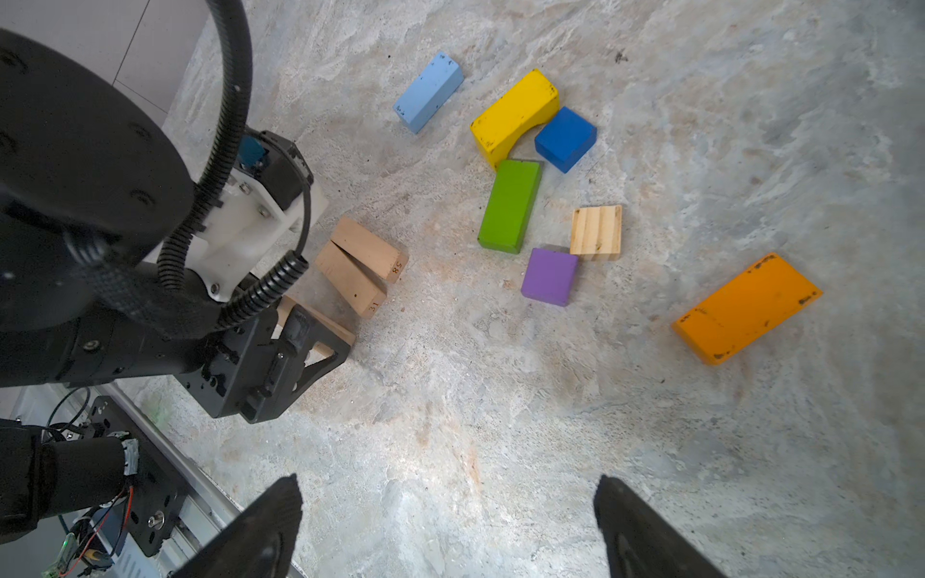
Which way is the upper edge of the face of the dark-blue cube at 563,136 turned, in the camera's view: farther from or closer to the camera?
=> Farther
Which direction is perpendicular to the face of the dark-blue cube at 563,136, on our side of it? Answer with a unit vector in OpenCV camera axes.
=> [-0.30, -0.24, -0.92]
